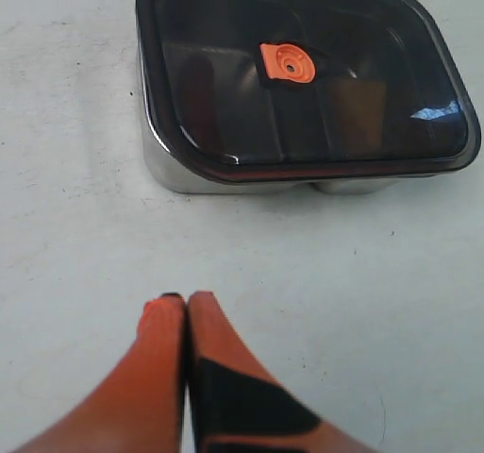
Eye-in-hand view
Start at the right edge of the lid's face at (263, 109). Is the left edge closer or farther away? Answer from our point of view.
Closer.
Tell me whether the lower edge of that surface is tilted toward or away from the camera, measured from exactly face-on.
Toward.
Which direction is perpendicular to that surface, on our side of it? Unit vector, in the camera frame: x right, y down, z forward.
x=0.40, y=-0.34, z=-0.85
